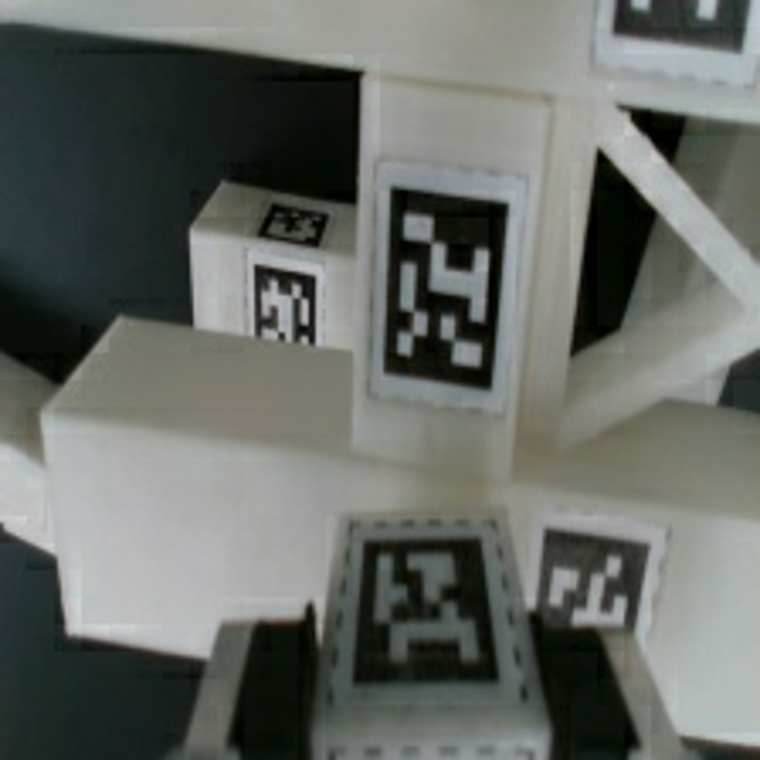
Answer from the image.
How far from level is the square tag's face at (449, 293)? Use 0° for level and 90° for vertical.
2°.
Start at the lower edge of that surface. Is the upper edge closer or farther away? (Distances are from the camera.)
Closer.
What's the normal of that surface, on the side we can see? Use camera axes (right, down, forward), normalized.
(-0.06, 0.40, -0.91)
